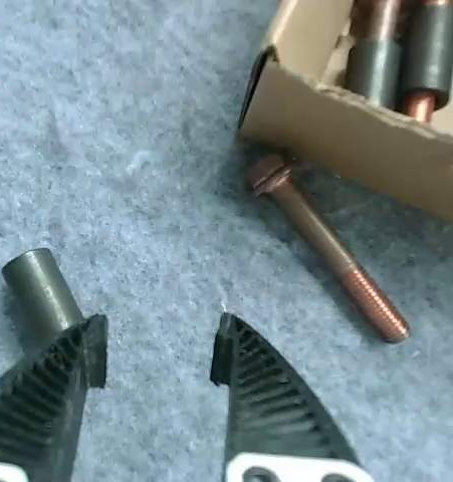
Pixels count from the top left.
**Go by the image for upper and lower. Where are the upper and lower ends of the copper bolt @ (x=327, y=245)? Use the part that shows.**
(x=259, y=160) and (x=403, y=340)

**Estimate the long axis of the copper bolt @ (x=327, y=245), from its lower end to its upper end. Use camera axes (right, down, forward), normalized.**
[-0.60, -0.80, 0.00]

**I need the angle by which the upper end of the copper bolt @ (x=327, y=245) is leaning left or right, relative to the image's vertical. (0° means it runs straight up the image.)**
39° left.

